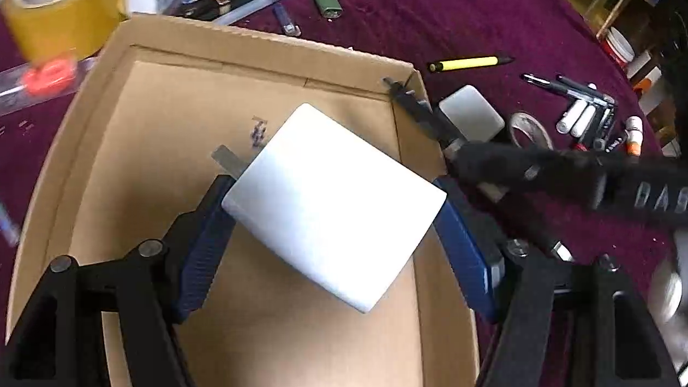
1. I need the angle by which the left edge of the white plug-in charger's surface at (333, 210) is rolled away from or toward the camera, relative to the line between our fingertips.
3 degrees toward
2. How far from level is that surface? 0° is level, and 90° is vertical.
16 degrees
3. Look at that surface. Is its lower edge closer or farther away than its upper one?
closer
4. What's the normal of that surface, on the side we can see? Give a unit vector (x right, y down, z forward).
(0.08, -0.21, -0.97)
